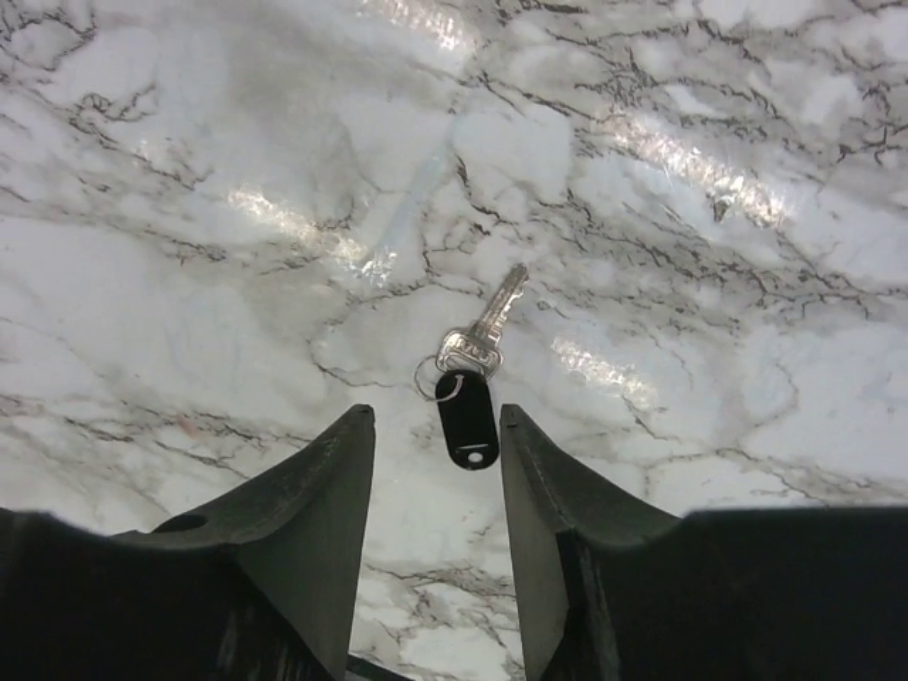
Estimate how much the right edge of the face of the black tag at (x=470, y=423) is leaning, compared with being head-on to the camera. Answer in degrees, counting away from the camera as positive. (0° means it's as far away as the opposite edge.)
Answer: -4
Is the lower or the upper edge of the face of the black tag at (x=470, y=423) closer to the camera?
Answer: Upper
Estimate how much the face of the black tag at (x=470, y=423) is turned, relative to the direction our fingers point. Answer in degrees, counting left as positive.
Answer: 5
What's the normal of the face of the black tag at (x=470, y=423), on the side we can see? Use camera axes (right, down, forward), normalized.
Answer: [-0.09, 0.42, -0.90]
